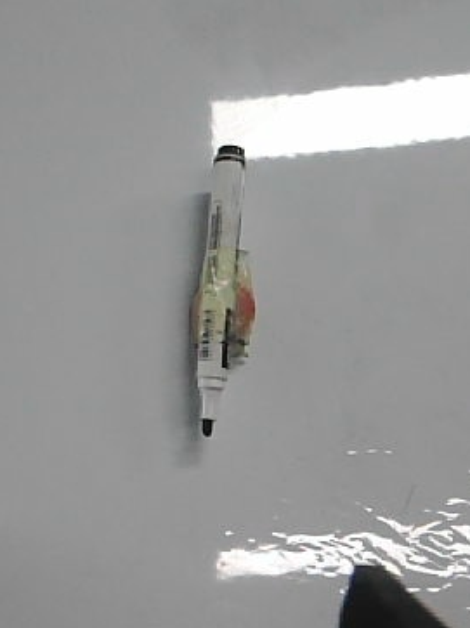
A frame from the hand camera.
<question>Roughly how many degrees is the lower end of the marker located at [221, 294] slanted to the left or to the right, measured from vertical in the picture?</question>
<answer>4 degrees to the left</answer>
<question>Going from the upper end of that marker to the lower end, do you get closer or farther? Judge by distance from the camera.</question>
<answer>closer</answer>
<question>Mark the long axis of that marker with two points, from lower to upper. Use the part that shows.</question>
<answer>[212, 436] and [231, 146]</answer>
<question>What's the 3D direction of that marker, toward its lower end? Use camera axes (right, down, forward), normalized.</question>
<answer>x=-0.06, y=0.96, z=-0.26</answer>
